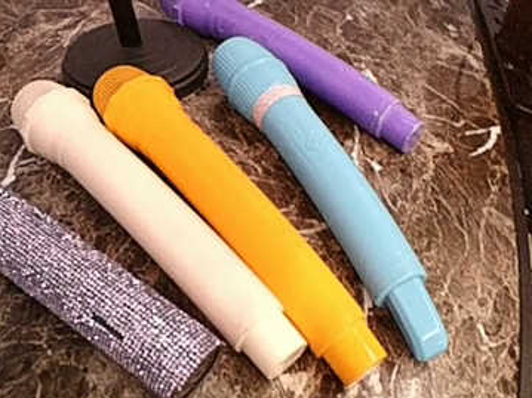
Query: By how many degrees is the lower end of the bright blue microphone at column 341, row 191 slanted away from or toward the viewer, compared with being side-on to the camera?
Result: 31° toward
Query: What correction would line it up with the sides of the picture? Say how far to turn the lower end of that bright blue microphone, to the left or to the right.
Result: turn it 34° left
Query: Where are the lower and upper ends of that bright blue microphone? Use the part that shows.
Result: column 435, row 357 and column 223, row 43
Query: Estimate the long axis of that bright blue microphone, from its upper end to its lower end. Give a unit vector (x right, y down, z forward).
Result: [0.45, 0.73, -0.51]
